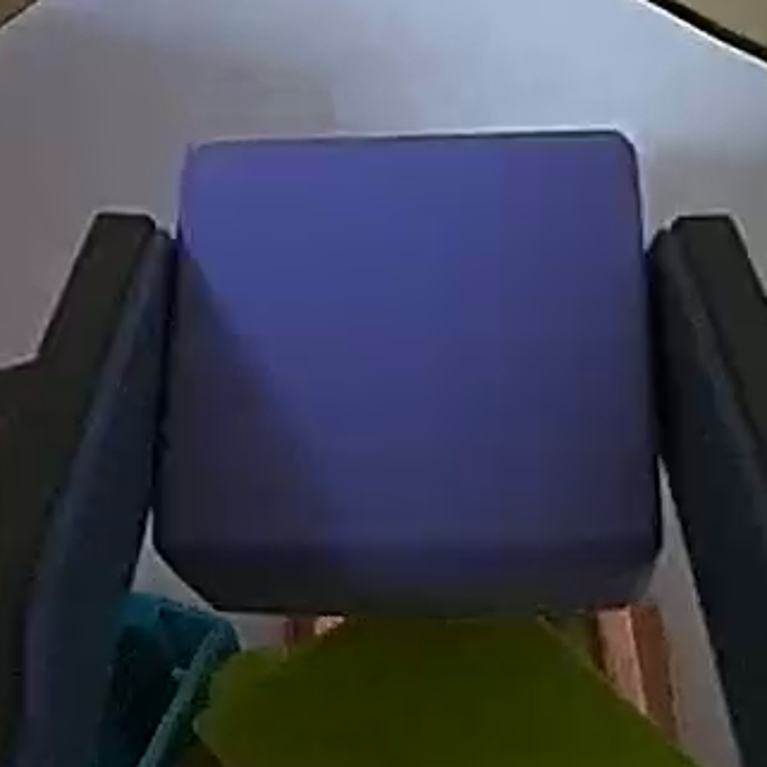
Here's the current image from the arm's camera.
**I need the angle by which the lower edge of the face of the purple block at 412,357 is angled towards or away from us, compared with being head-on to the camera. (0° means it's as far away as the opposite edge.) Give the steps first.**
Normal (right, down, forward): (-0.07, -0.35, -0.93)
Result: Towards by 22°.

